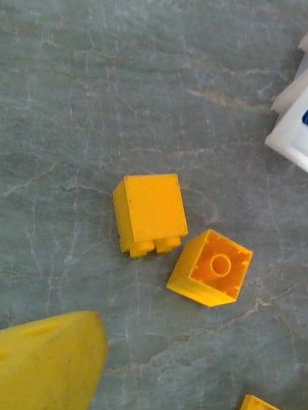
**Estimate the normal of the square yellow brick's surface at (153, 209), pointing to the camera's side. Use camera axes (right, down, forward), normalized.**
x=0.27, y=-0.28, z=-0.92

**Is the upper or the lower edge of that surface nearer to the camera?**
The lower edge

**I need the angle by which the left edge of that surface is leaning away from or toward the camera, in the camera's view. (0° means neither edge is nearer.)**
16° toward the camera

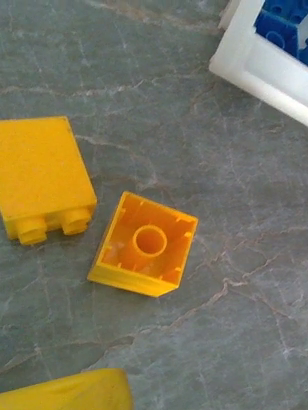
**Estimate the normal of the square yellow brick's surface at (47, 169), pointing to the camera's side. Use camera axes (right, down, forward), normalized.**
x=0.22, y=-0.29, z=-0.93

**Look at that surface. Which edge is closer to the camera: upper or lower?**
The lower edge

